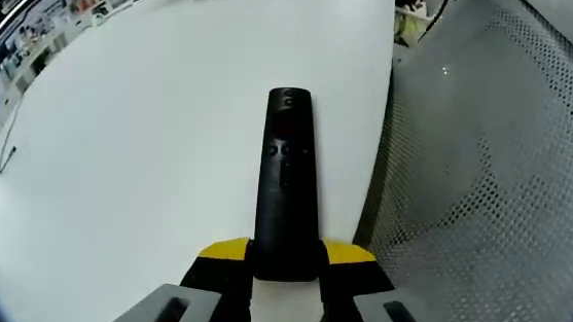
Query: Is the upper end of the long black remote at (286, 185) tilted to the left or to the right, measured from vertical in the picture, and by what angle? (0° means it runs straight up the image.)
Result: 3° to the right
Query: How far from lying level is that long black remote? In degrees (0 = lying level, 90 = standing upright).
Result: 4°
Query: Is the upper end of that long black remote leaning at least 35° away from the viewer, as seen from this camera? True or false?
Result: false
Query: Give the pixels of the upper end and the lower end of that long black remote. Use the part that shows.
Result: (290, 87) and (282, 281)
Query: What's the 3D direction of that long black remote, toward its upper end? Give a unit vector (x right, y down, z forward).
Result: (0.04, -0.90, 0.44)
